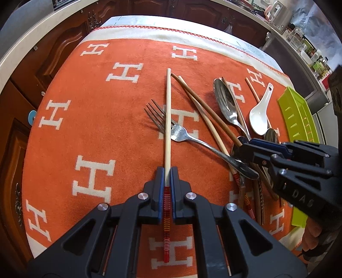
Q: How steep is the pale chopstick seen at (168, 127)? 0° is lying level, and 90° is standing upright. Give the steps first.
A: Ends: lower (167, 186); upper (169, 68)
Axis, upper to lower (right, down, forward): (-0.01, 0.93, -0.37)
Up: (0.18, -0.33, -0.93)
Result: 2°
